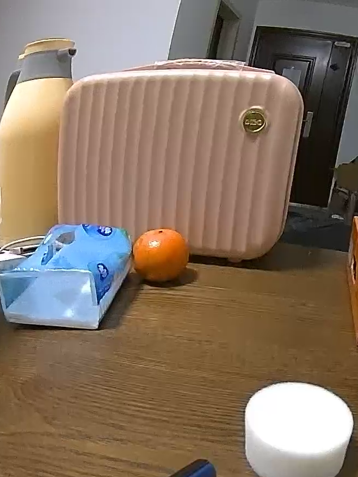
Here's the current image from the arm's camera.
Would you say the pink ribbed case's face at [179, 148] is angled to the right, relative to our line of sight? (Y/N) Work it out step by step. Normal (right, down, forward): (-0.29, 0.26, -0.92)
Result: N
